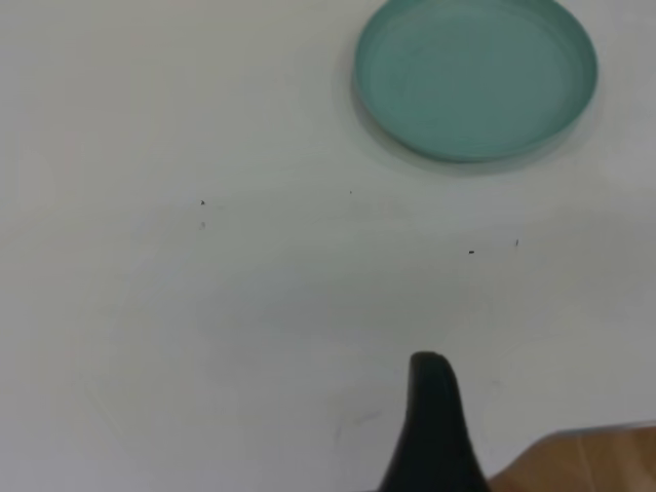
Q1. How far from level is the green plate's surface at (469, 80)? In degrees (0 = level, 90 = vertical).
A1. 0°

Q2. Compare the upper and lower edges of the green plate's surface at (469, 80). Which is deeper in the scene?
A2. the upper edge

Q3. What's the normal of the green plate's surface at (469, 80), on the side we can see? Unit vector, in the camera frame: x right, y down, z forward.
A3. (-0.05, -0.46, -0.89)

